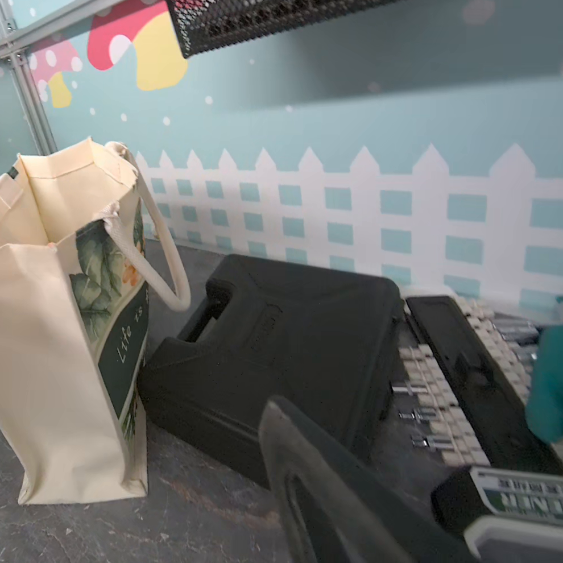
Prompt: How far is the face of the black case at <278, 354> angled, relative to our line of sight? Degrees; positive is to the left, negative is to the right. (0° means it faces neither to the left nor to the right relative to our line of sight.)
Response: 3

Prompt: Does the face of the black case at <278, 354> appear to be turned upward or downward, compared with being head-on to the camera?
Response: upward

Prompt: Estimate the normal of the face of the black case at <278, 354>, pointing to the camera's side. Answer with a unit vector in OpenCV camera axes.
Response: [-0.06, -0.79, -0.62]

